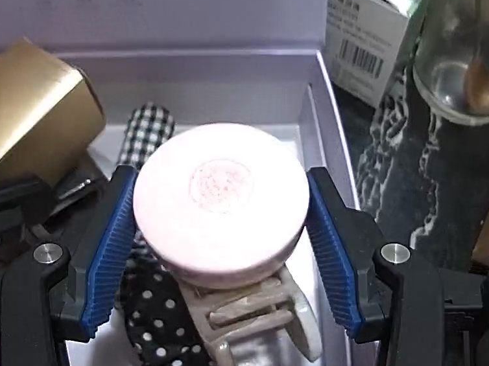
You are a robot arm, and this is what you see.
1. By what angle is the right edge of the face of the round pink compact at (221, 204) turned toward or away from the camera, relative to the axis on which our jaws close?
4° toward the camera
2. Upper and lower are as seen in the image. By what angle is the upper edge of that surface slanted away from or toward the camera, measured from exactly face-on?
23° away from the camera
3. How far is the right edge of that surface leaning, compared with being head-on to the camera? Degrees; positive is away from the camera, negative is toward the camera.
-4
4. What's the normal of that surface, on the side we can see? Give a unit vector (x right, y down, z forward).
x=-0.01, y=-0.44, z=-0.90
